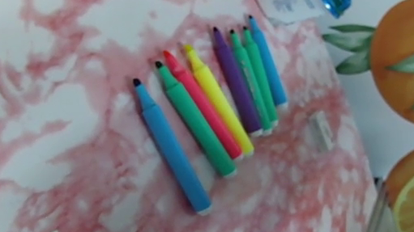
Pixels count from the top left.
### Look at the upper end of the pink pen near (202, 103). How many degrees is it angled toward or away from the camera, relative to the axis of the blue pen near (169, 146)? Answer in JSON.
{"direction": "toward", "degrees": 8}

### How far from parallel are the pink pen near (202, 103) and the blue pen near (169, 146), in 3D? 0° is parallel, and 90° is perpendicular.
12 degrees

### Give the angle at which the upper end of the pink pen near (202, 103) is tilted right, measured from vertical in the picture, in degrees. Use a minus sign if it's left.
-35

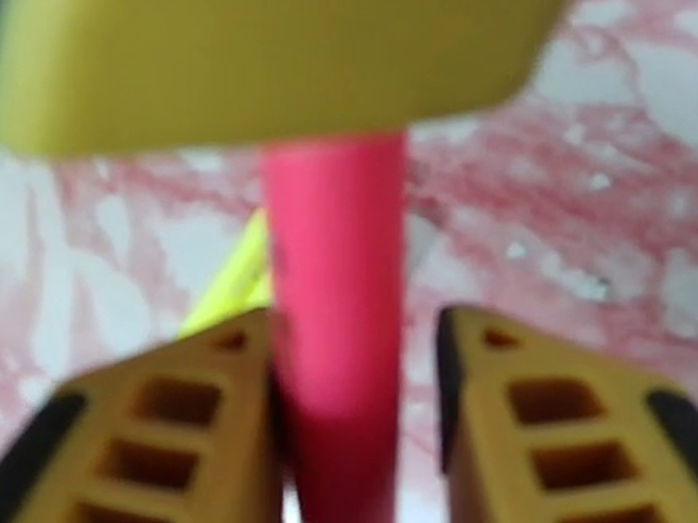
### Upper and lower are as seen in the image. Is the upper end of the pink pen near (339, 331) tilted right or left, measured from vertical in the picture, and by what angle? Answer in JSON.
{"direction": "left", "degrees": 1}

